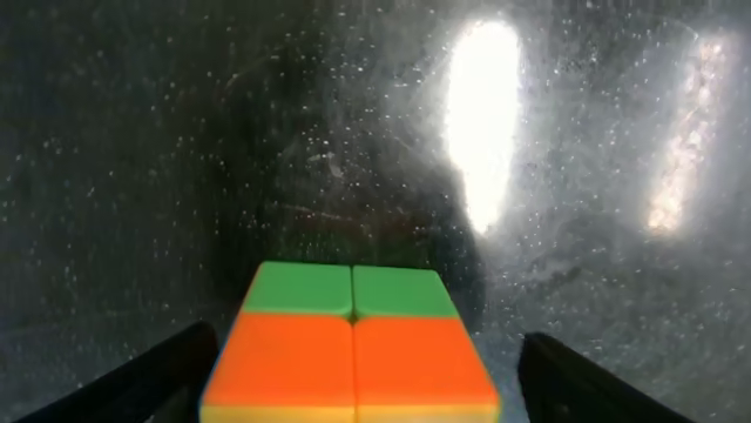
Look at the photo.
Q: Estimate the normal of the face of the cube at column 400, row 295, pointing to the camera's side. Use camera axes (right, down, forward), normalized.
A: [0.10, -0.95, -0.30]
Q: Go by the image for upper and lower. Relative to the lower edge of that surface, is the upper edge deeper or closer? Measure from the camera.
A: deeper
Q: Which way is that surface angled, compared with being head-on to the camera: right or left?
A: right
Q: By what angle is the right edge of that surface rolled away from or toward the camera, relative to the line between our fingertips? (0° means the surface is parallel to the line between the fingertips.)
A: away from the camera by 4 degrees
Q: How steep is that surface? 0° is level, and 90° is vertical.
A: 88 degrees
